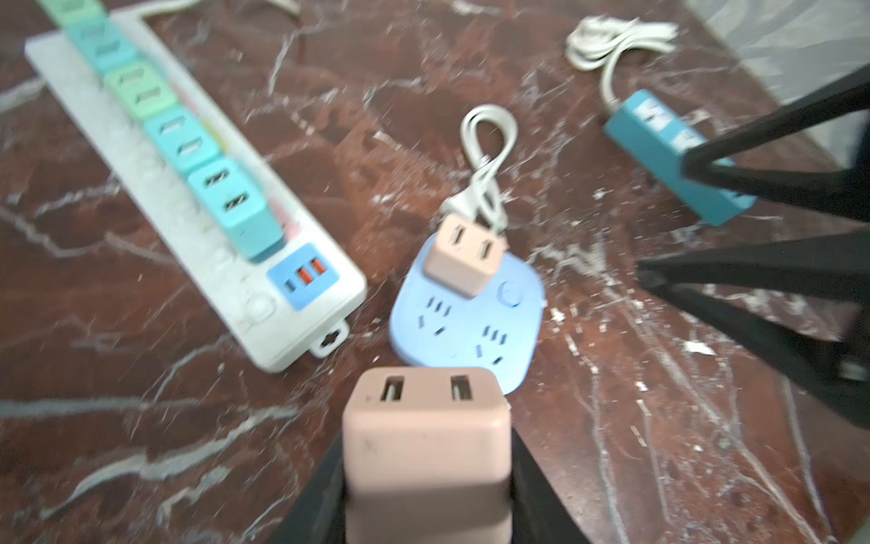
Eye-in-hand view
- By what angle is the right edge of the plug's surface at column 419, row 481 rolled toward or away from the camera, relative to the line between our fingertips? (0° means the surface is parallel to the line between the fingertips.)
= 0°
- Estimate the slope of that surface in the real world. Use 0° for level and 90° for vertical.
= 33°
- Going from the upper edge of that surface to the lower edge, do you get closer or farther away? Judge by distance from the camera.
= Farther away
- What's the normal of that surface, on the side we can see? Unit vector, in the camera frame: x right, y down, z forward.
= [0.01, 0.14, -0.99]
